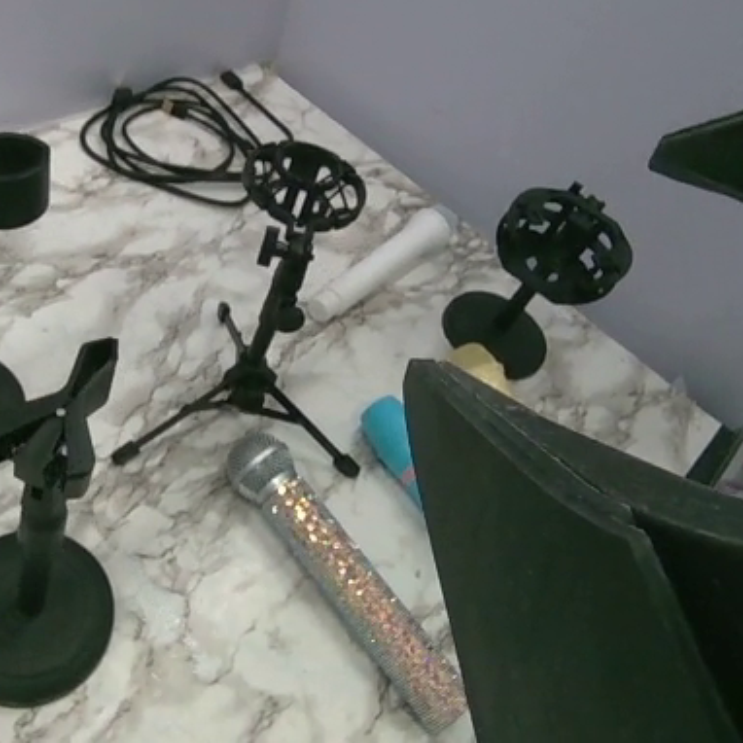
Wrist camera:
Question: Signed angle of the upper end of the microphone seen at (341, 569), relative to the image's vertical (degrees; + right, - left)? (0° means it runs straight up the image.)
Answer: -38

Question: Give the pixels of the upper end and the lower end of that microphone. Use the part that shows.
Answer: (241, 439) and (456, 719)

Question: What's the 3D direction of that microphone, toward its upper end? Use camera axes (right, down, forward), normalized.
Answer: x=-0.65, y=-0.74, z=0.19

